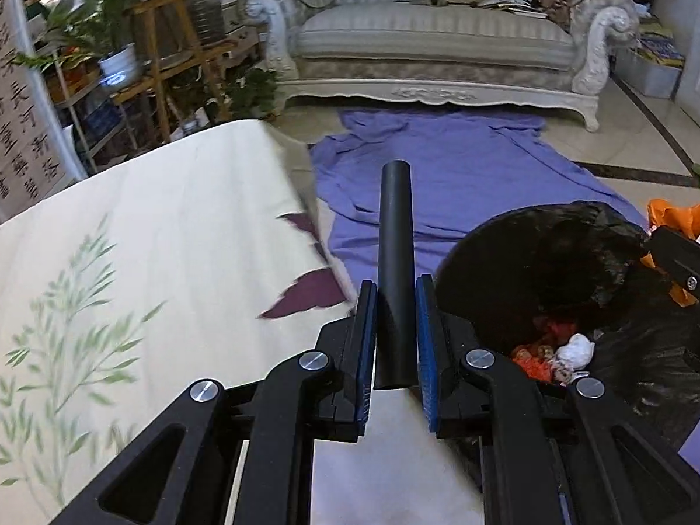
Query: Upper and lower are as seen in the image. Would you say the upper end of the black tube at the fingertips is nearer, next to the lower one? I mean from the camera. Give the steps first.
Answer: Ends: upper (398, 160); lower (394, 388)
Axis, lower to upper (right, down, forward): x=0.09, y=-0.87, z=0.48
Result: No
